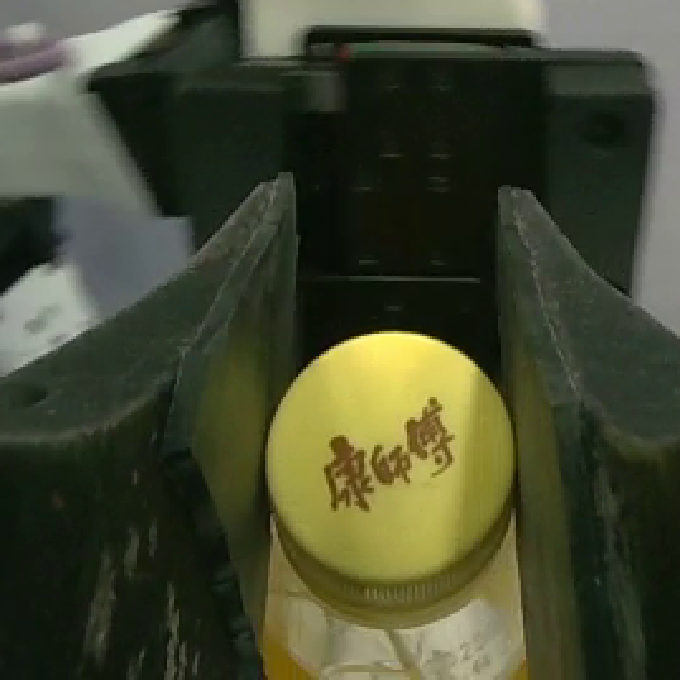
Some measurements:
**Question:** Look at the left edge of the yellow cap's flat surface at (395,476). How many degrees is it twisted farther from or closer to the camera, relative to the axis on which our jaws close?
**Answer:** 5° closer to the camera

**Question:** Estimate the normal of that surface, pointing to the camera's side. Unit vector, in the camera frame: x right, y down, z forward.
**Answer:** [-0.03, -0.24, -0.97]

